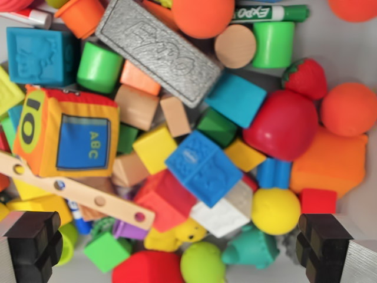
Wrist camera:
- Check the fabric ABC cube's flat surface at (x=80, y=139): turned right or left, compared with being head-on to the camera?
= Right.
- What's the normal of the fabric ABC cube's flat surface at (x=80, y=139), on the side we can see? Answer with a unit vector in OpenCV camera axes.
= [0.71, 0.12, -0.70]
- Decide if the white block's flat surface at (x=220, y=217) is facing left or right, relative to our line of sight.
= Left.
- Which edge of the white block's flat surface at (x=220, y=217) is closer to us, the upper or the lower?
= Upper.
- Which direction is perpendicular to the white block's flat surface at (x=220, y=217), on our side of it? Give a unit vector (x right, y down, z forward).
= [-0.23, 0.53, -0.81]
